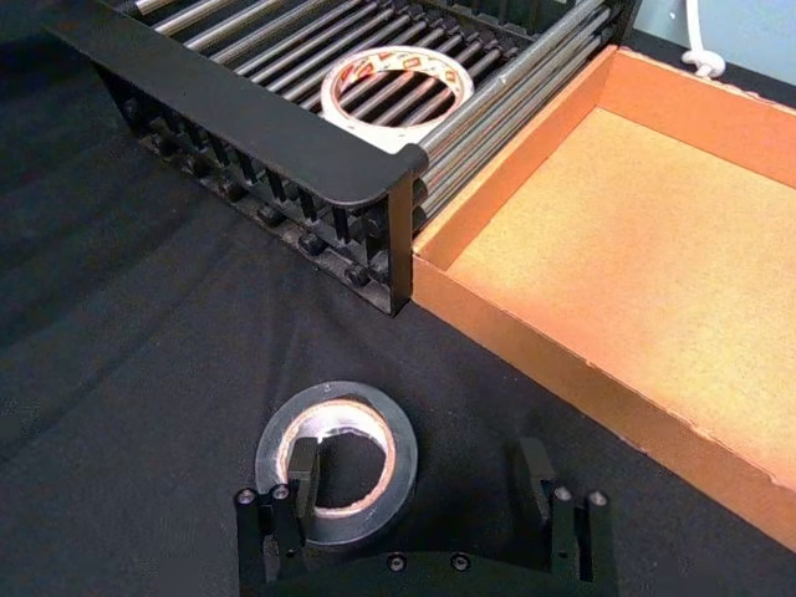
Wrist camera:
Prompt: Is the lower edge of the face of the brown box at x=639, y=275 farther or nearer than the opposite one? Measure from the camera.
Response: nearer

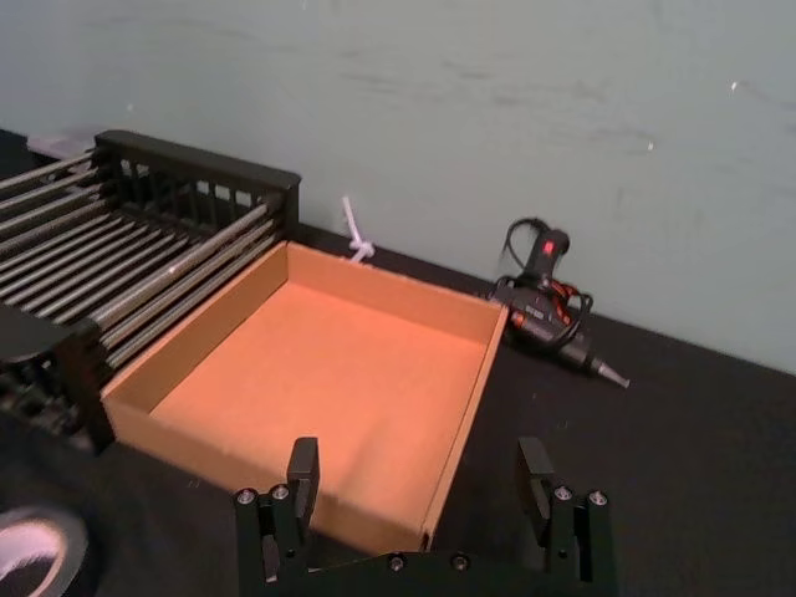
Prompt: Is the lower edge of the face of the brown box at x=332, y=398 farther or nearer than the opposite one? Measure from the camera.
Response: nearer

